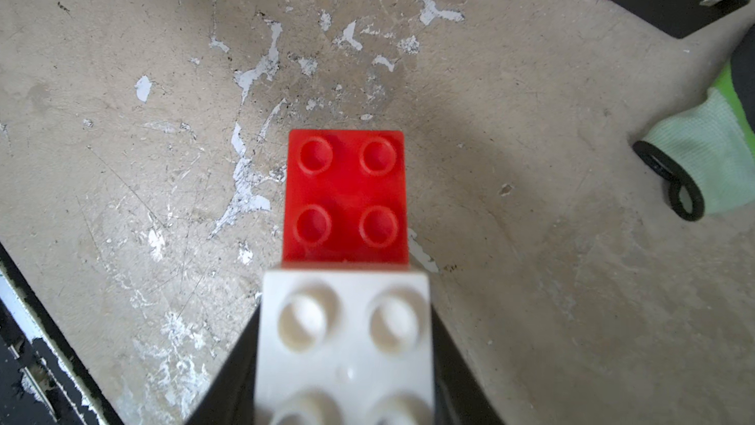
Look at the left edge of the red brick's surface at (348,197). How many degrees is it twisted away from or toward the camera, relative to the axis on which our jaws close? 1 deg away from the camera
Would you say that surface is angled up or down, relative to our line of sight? up
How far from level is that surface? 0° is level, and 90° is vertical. 7 deg
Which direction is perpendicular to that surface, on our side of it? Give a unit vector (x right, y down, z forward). [0.09, -0.12, -0.99]
